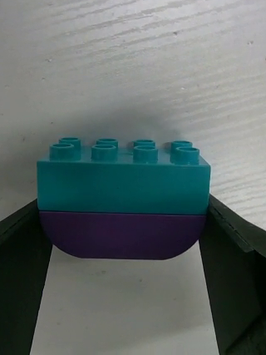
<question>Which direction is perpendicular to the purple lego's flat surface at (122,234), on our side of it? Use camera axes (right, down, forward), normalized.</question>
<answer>[0.01, 0.33, -0.94]</answer>
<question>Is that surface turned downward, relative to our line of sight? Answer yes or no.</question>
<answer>yes</answer>
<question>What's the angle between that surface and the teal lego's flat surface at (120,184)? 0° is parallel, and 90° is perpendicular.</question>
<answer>7 degrees</answer>
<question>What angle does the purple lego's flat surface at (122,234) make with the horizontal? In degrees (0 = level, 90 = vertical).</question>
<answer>3 degrees</answer>
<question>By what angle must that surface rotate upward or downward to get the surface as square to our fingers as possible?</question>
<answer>turn it 34 degrees down</answer>
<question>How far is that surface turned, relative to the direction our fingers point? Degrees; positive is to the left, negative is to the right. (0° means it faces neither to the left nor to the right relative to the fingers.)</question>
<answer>-2</answer>
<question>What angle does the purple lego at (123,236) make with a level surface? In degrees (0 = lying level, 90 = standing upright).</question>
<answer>2 degrees</answer>
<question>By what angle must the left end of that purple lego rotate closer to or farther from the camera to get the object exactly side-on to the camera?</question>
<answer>0 degrees</answer>
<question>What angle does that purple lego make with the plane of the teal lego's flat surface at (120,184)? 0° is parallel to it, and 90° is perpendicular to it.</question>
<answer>0 degrees</answer>
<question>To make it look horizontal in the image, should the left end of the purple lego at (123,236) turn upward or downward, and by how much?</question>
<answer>turn it 1 degree down</answer>
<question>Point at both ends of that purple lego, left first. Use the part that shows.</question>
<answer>(38,234) and (206,237)</answer>
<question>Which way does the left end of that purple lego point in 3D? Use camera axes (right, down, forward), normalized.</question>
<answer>[-1.00, -0.02, -0.02]</answer>
